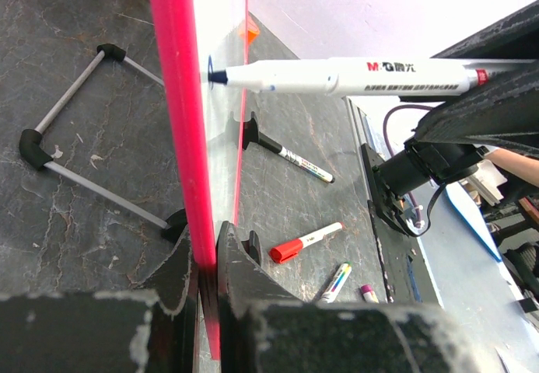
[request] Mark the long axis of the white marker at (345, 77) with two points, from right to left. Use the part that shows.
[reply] (529, 75) and (208, 79)
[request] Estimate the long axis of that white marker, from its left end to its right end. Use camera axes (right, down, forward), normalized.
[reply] x=0.95, y=-0.06, z=0.31
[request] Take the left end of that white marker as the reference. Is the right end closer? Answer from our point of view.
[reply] nope
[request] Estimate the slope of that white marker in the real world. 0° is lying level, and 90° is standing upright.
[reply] 32°
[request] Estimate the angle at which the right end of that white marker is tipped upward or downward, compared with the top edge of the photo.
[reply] 1° up
